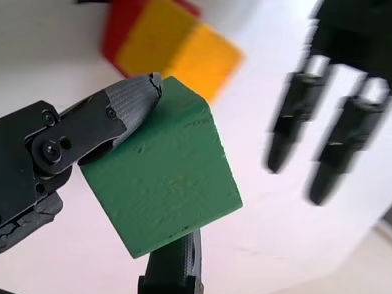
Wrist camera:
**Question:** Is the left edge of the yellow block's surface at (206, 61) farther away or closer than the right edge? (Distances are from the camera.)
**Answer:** closer

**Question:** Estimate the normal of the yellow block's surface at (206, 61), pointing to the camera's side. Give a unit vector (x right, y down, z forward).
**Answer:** (0.54, 0.51, -0.67)

